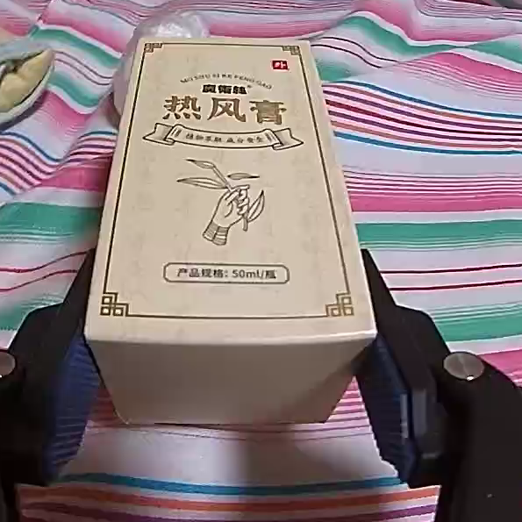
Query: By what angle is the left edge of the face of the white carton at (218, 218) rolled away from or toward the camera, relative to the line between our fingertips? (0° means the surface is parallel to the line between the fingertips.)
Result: toward the camera by 1 degree
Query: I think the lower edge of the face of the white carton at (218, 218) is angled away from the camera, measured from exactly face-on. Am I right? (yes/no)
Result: no
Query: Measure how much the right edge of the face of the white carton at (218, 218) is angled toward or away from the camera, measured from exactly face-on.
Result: away from the camera by 1 degree
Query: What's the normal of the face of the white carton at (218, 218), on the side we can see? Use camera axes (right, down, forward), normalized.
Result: (0.07, -0.56, -0.83)
